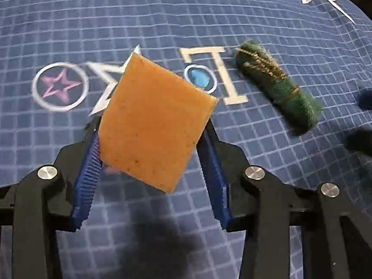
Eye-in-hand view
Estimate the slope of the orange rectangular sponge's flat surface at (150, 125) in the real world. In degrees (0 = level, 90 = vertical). 40°
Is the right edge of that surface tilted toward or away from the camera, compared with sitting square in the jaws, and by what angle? toward the camera by 12°
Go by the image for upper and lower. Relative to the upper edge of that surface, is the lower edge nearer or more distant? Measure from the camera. more distant
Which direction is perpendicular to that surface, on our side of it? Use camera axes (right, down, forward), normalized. [-0.07, 0.19, -0.98]
